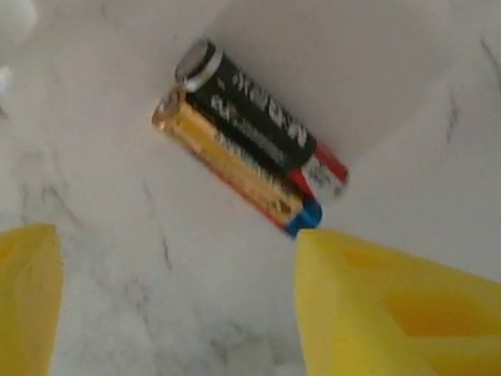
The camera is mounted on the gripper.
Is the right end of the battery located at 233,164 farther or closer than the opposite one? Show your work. Ends: right 313,229; left 158,103
Axis, left to right (right, down, forward): (0.69, 0.54, 0.49)
Result: Farther.
